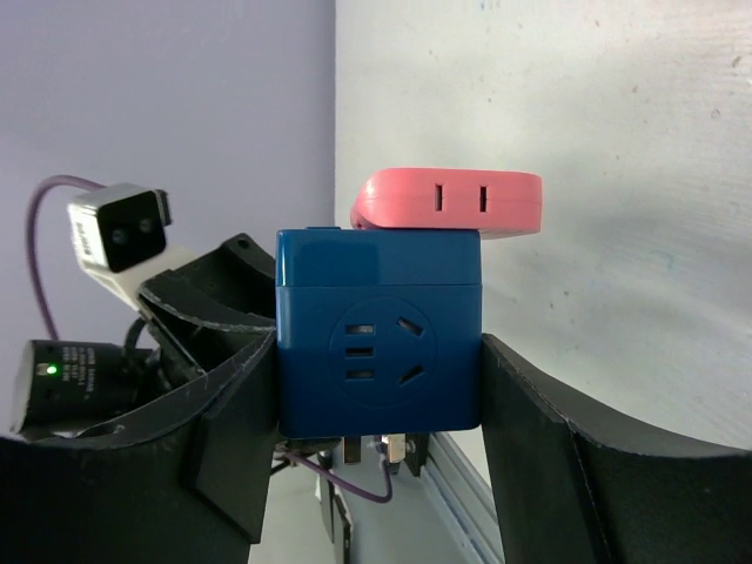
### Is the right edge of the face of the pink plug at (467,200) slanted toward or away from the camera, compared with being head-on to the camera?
away

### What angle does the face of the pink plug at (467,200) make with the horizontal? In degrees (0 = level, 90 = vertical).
79°

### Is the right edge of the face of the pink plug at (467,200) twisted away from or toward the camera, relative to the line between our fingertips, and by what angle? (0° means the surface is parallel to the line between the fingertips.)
away by 10°

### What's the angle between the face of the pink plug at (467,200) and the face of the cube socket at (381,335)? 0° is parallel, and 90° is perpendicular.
4°

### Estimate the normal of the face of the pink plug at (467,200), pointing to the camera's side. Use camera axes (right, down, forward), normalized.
(0.15, 0.07, -0.99)

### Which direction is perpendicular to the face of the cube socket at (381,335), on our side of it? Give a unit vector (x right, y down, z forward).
(0.09, 0.06, -0.99)

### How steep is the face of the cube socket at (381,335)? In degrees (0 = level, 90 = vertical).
75°

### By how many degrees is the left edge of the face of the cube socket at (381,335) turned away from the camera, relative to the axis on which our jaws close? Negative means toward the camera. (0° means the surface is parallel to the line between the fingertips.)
-6

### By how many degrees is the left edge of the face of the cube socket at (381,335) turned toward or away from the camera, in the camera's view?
toward by 6°

